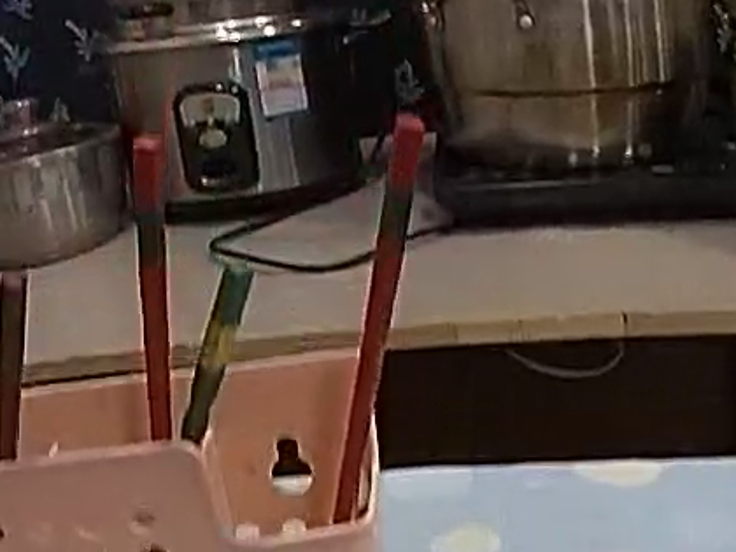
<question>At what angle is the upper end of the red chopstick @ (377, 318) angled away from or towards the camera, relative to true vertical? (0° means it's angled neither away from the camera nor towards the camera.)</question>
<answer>13 degrees towards.</answer>
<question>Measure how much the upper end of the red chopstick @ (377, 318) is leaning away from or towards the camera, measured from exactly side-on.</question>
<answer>33 degrees towards.</answer>
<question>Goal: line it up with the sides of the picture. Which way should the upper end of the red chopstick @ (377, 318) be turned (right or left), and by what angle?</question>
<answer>Turn it 10 degrees left.</answer>
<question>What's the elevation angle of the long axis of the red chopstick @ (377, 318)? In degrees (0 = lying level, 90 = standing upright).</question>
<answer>70 degrees.</answer>
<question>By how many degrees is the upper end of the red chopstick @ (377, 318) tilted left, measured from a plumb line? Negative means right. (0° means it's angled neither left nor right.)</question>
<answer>-15</answer>
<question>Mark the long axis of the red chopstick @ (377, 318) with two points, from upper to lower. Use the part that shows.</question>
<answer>(411, 113) and (341, 525)</answer>
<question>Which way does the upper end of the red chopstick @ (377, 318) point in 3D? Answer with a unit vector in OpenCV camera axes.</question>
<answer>[0.14, -0.86, -0.49]</answer>
